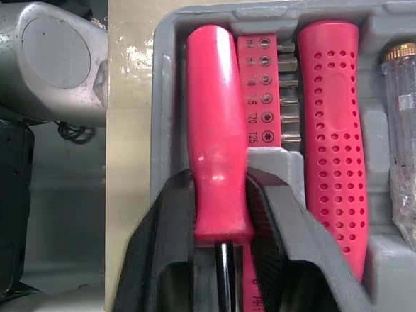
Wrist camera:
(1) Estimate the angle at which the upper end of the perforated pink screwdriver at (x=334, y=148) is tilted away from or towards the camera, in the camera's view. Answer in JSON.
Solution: {"direction": "away", "degrees": 5}
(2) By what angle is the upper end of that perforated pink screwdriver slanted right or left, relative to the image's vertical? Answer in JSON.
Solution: {"direction": "left", "degrees": 7}
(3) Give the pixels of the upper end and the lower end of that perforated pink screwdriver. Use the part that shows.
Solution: (x=319, y=21) and (x=349, y=279)
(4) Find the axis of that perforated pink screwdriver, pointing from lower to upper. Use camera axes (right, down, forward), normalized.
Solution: (-0.07, -0.99, 0.09)
